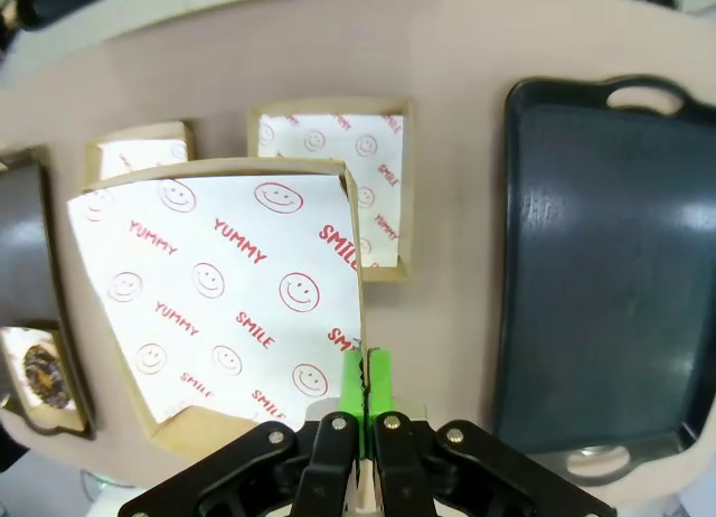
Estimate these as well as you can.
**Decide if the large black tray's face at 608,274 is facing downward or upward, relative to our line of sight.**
Down.

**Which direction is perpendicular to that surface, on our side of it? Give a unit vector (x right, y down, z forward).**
[-0.11, 0.23, -0.97]

